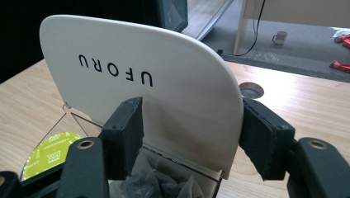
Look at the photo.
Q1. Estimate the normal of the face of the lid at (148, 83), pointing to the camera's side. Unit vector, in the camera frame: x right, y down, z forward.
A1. (-0.43, 0.52, -0.74)

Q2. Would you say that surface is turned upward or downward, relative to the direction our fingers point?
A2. down

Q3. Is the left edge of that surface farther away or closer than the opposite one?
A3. farther away

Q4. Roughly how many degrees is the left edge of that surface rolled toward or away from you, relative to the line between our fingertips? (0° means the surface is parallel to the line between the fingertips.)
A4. away by 26°

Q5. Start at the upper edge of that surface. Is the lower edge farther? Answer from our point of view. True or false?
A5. true

